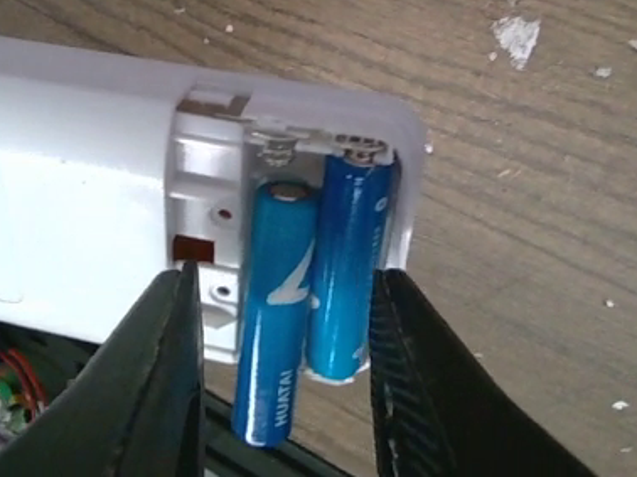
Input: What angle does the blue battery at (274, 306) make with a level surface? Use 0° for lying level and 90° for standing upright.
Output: 8 deg
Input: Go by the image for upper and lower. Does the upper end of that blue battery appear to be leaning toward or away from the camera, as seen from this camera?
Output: toward the camera
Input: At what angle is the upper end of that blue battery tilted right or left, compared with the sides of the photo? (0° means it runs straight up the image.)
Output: 7 deg right
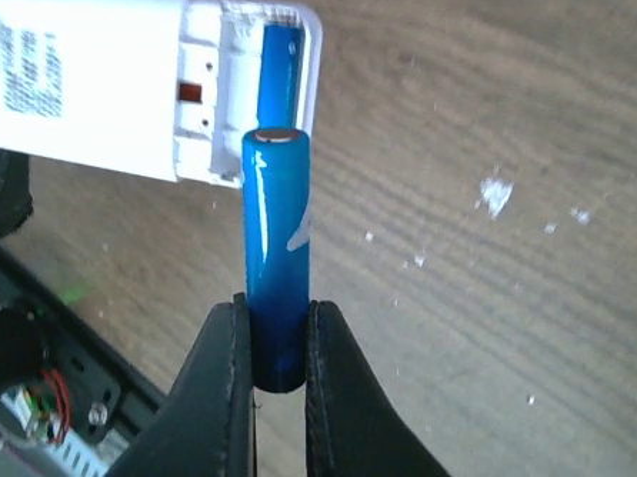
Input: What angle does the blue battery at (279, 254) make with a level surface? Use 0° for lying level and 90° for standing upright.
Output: 9 deg
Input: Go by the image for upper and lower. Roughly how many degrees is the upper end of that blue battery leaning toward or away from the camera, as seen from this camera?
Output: 28 deg toward the camera
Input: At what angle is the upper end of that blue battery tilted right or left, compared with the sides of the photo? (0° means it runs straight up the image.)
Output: 1 deg left
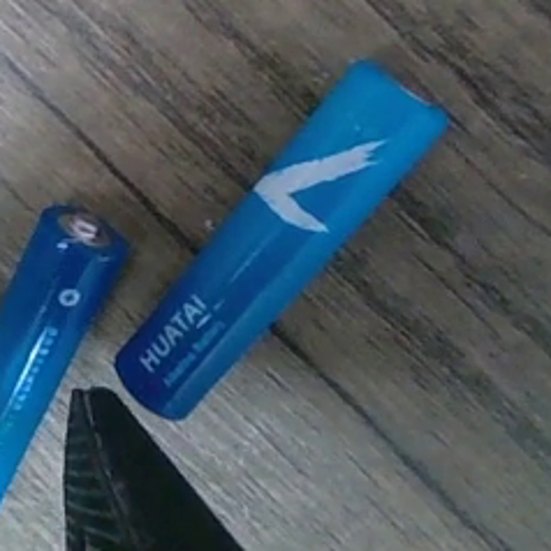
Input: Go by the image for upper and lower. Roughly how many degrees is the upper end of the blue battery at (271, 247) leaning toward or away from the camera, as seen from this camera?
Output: 17 deg toward the camera
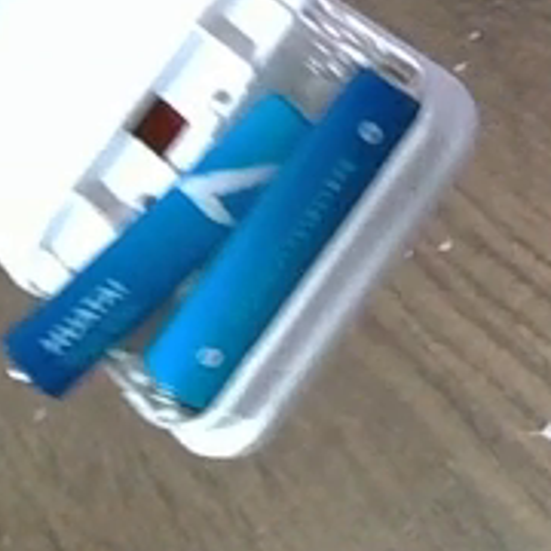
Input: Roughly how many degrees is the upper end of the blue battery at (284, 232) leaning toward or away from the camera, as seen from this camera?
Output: 6 deg toward the camera
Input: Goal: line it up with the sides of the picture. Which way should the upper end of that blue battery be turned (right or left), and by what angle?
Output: turn it 35 deg left
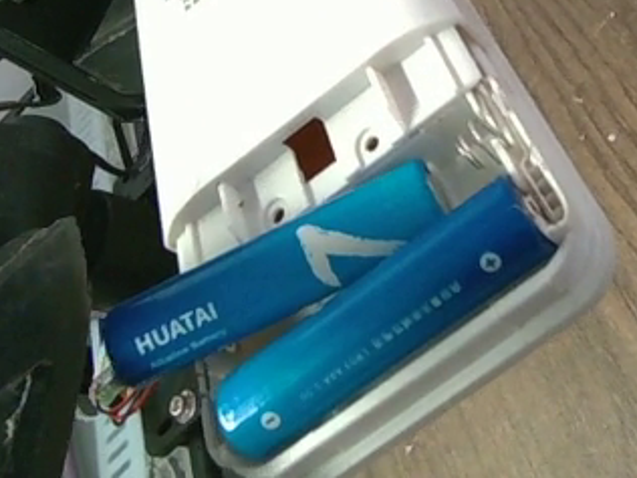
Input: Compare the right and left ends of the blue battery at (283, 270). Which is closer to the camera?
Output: the right end
